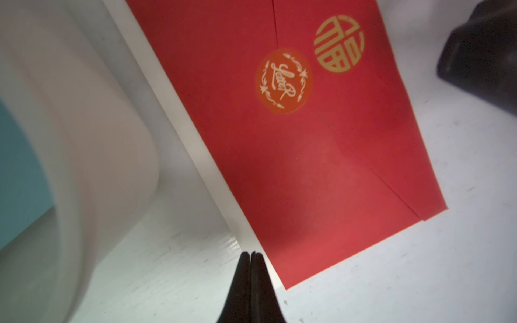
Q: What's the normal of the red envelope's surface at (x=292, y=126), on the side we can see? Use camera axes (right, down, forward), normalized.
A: (0.03, 0.20, -0.98)
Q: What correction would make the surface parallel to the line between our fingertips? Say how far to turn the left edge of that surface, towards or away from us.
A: Turn it 1° away from us.
